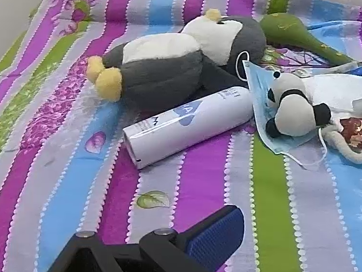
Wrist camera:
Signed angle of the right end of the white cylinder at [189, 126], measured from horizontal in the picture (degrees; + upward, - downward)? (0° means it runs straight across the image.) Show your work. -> Ends: right [252, 100]; left [127, 153]
Result: 23
